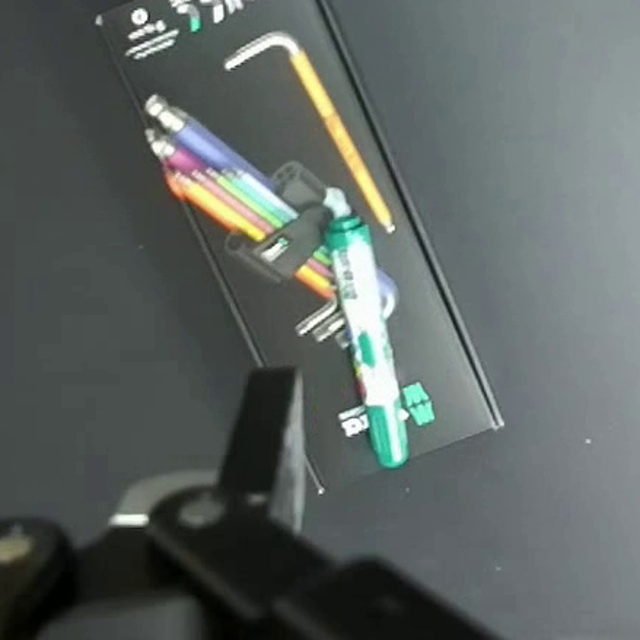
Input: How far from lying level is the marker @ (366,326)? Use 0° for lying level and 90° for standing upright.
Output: 1°
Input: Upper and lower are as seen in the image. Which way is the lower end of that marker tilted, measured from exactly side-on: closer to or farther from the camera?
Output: farther from the camera
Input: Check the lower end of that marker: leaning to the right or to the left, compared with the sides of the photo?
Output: to the right
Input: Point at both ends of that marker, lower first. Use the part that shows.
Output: (395,466) and (337,186)
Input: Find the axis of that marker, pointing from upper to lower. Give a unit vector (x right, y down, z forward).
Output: [0.20, 0.94, 0.28]
